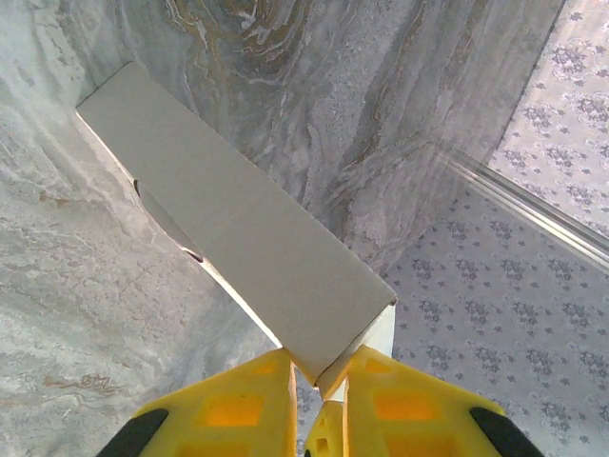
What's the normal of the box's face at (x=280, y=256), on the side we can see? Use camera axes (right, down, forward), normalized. [-0.14, -0.38, -0.91]
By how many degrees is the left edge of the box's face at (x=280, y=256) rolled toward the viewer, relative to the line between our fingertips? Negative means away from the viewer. -7
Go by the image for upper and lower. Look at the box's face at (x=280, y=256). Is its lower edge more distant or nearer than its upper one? Nearer.
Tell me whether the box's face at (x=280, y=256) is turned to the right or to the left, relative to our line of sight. To the left.
